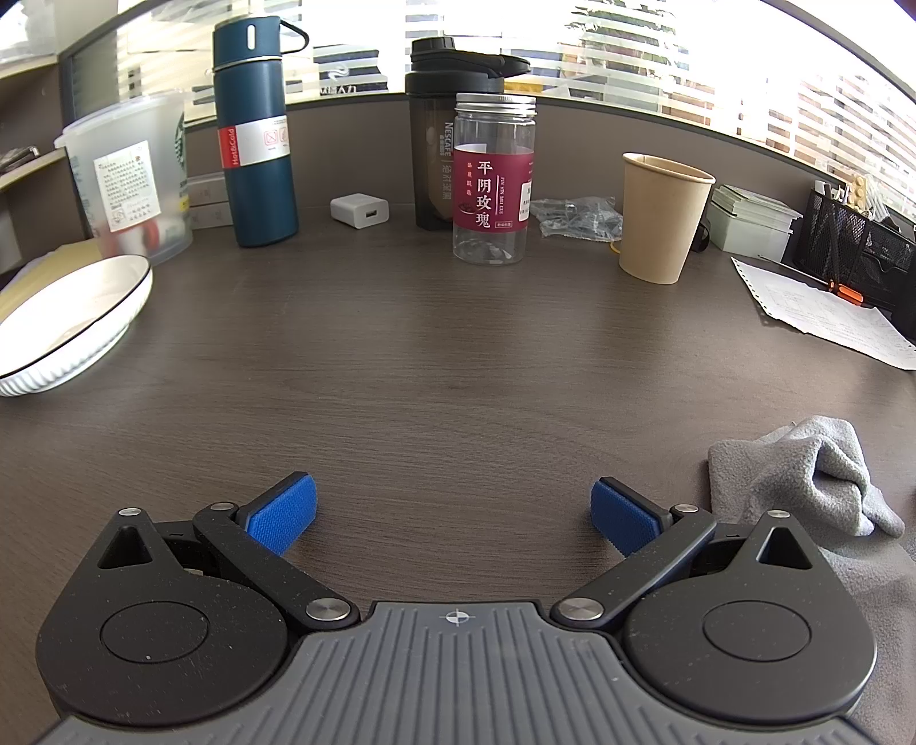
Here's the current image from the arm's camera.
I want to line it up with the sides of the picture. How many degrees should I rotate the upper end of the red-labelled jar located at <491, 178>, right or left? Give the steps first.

Ends: upper <494, 93>; lower <487, 264>
Result: turn it left by 2°

